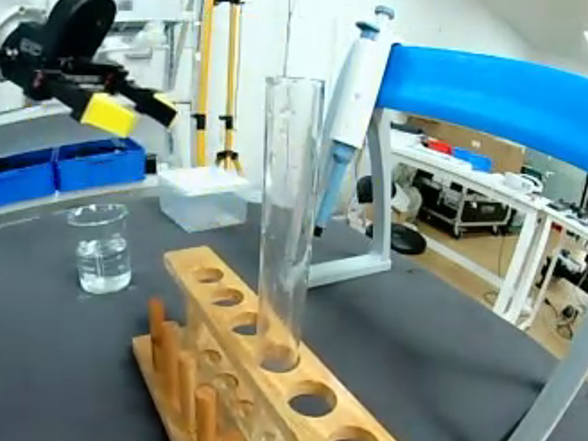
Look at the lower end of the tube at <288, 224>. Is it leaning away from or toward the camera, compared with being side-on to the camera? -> away from the camera
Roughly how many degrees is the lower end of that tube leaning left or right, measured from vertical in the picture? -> 3° left
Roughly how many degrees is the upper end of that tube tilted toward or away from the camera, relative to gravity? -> 4° toward the camera
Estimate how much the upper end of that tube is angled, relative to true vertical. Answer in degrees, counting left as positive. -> 2
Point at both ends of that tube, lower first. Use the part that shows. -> <279, 371> and <293, 78>
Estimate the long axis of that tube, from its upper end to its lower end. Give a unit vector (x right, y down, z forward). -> [-0.06, 0.92, 0.38]
